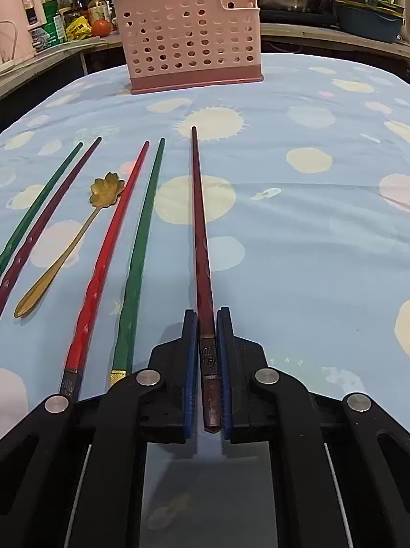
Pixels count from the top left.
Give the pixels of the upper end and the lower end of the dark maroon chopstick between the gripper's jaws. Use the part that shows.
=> x=193, y=126 and x=214, y=432
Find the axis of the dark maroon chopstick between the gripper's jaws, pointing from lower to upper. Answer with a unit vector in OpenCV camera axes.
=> [-0.06, -0.77, 0.64]
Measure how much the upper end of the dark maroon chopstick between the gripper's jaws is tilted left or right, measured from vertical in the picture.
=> 4° left
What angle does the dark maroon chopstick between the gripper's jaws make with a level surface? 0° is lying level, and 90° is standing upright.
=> 3°
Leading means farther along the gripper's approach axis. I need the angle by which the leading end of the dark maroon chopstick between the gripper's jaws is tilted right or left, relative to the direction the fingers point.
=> 4° left
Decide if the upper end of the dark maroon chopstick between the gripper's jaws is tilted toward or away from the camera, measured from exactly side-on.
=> Away from the camera
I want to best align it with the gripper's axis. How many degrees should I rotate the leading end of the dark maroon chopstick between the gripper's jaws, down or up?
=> Turn it 30° down
